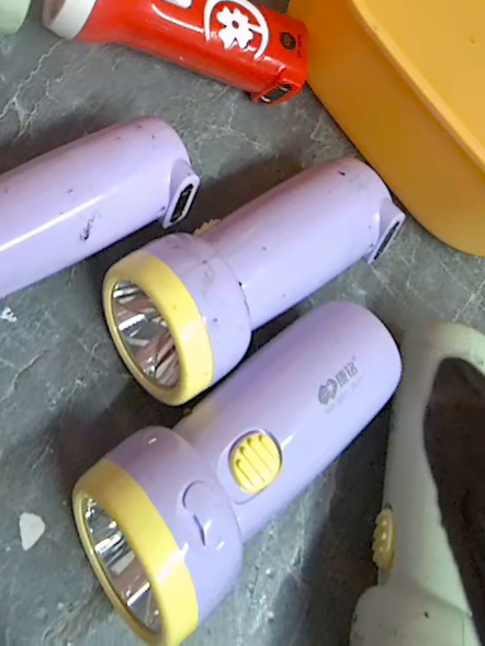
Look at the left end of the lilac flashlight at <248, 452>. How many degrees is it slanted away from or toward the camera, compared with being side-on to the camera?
32° toward
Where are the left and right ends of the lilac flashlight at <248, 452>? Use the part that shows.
<104, 590> and <381, 323>
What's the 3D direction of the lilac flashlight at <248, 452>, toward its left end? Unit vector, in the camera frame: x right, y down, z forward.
(-0.66, 0.49, -0.57)
